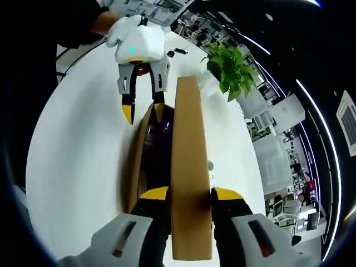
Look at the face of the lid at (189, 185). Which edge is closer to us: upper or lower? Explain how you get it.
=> Normal (right, down, forward): (-0.11, -0.57, -0.82)
Result: lower
